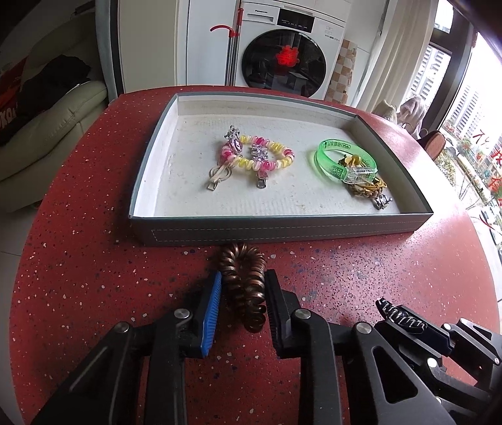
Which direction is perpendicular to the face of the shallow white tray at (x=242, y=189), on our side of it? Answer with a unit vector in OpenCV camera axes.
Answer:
x=0.13, y=-0.60, z=-0.79
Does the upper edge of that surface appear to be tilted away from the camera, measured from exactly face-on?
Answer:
yep
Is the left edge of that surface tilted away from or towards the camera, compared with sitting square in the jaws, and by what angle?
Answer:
towards by 5°
